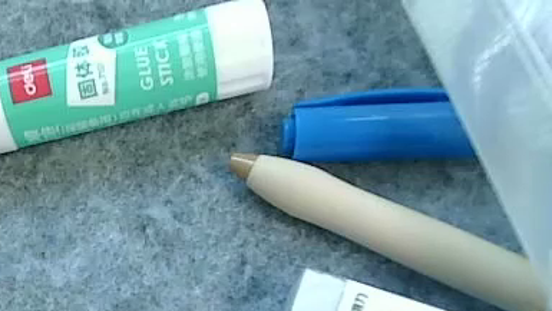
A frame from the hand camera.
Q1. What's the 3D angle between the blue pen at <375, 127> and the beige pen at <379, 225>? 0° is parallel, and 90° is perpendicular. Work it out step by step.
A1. Ends: right <478, 122>; left <281, 133>
Axis, left to right (right, down, forward): [0.99, -0.01, 0.11]
Other ends: right <549, 302>; left <230, 158>
Other axis, left to right: [0.90, 0.43, -0.10]
Result: 29°

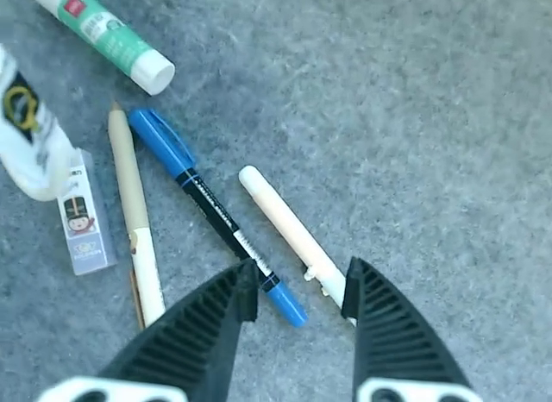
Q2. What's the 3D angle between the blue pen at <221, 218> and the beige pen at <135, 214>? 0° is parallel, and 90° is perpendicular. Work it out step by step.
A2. Ends: upper <135, 109>; lower <303, 324>
Axis, lower to upper (right, down, forward): [-0.62, -0.79, 0.03]
Other ends: upper <114, 103>; lower <155, 324>
Other axis, lower to upper: [-0.22, -0.97, 0.09]
Result: 26°

